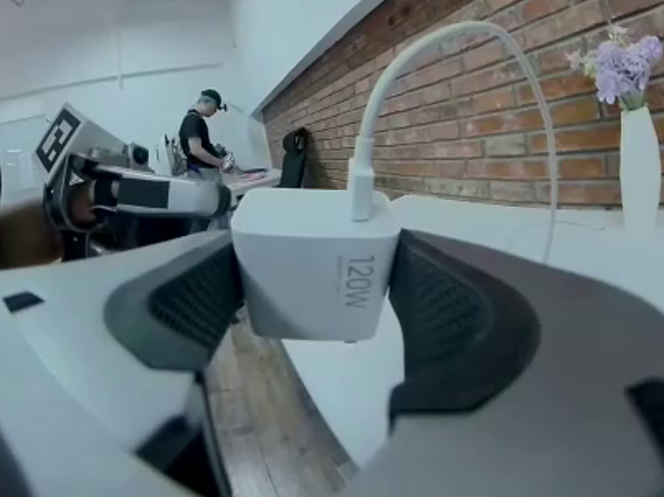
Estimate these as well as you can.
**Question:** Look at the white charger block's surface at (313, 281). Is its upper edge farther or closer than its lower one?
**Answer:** closer

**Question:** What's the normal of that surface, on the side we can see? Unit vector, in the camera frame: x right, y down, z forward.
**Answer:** x=0.05, y=0.68, z=-0.73

